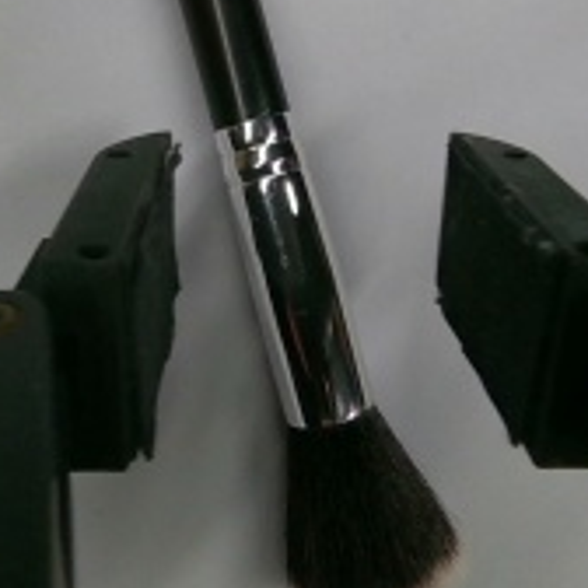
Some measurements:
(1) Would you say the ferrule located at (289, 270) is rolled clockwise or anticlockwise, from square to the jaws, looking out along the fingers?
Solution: anticlockwise
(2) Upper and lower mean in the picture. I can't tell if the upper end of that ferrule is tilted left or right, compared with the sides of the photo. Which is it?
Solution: left
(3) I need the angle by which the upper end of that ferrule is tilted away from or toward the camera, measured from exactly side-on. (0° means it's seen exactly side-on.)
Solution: toward the camera by 6 degrees
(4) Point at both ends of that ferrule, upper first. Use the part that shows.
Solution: (248, 119) and (331, 426)
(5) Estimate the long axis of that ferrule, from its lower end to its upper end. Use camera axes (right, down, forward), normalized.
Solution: [-0.26, -0.96, -0.13]
